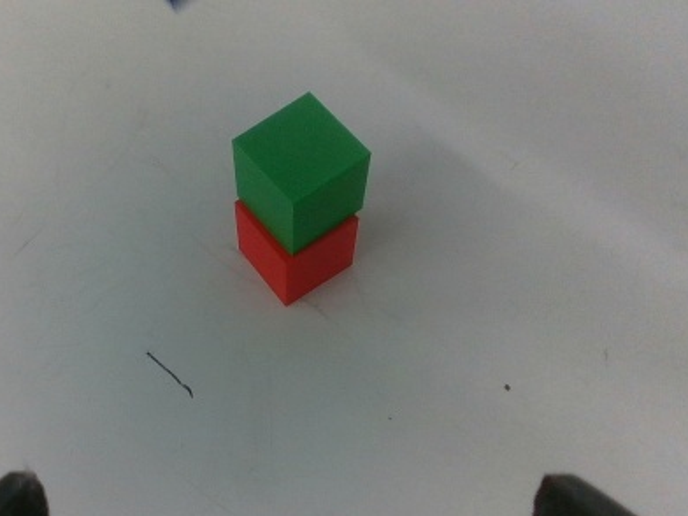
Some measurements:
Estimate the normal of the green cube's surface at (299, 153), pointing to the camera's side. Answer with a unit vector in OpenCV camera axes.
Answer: [0.07, -0.51, -0.86]
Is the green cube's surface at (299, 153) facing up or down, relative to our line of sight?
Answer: up
